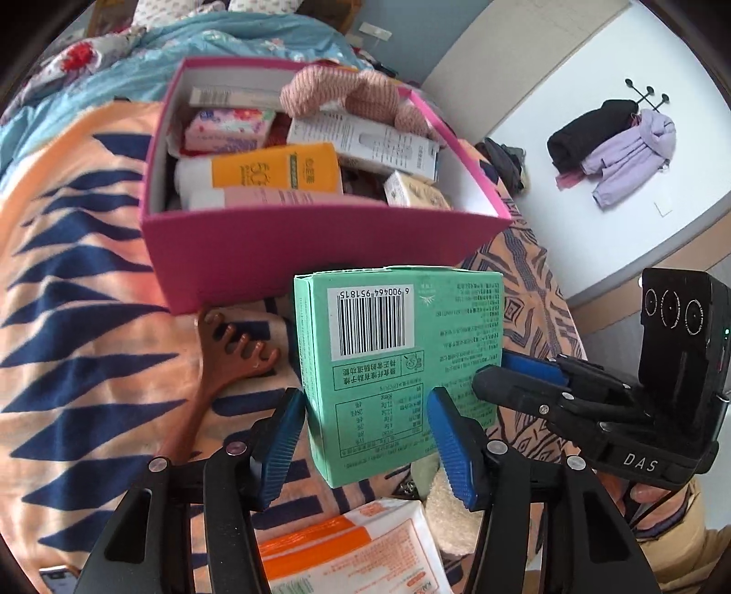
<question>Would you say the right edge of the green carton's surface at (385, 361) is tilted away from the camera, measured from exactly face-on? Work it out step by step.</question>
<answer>Normal (right, down, forward): [0.44, -0.01, -0.90]
Result: Yes</answer>
